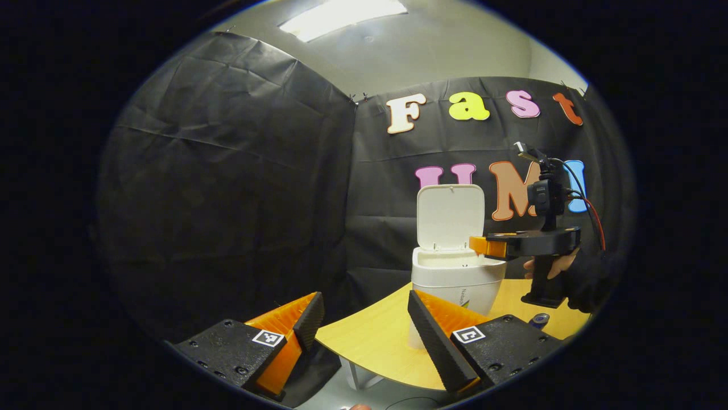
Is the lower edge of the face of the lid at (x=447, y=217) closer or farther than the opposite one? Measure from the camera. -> farther
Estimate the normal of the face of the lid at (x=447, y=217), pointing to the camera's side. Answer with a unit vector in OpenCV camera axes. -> (-0.30, 0.16, -0.94)
